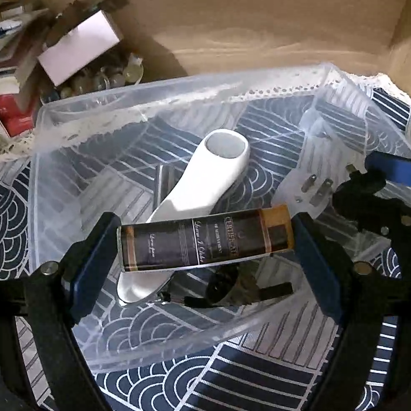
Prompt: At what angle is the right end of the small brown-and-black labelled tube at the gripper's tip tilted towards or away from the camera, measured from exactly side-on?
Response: Away from the camera by 5°.

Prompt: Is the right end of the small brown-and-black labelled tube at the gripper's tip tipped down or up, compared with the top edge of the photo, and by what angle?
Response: Up by 9°.

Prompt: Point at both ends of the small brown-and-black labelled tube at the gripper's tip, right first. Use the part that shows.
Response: 292,223 and 118,252

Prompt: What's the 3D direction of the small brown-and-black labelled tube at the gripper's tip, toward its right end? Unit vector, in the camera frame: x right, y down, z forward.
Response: x=0.98, y=-0.15, z=0.11

